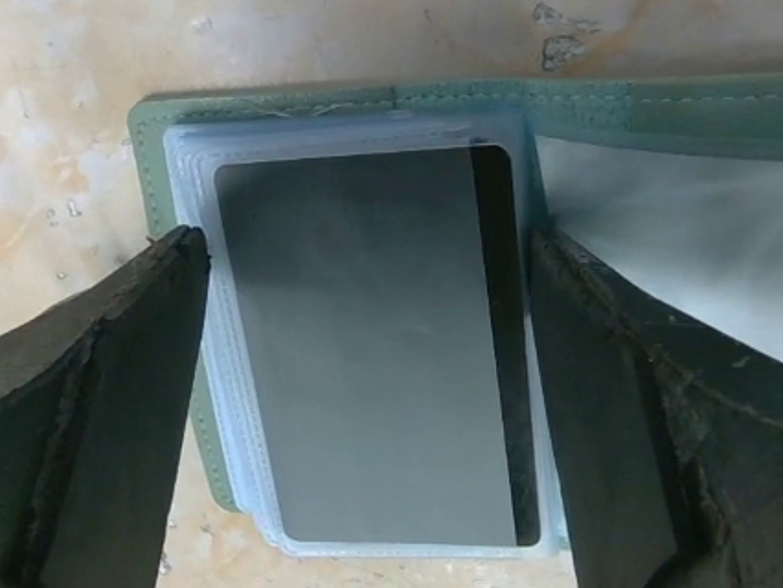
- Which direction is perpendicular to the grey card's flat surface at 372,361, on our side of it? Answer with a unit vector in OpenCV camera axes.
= x=-0.21, y=0.49, z=-0.85
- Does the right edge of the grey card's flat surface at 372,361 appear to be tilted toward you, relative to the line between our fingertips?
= Yep.
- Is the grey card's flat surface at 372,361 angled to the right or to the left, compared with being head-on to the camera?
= To the left.
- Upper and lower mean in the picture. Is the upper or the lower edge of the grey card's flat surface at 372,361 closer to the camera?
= The upper edge.
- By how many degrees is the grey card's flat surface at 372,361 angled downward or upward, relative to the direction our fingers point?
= Upward by 30°.
